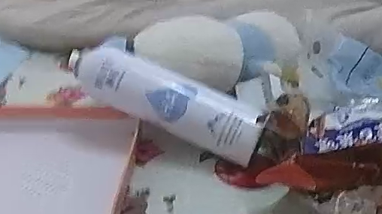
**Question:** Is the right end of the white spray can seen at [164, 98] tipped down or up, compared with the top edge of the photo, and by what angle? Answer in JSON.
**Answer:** {"direction": "down", "degrees": 26}

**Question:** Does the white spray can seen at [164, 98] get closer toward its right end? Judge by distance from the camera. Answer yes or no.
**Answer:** Yes.

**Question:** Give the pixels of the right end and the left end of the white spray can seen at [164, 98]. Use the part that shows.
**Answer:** [258, 144] and [71, 53]

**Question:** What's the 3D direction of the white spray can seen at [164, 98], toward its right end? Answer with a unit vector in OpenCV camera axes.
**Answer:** [0.87, 0.43, -0.25]

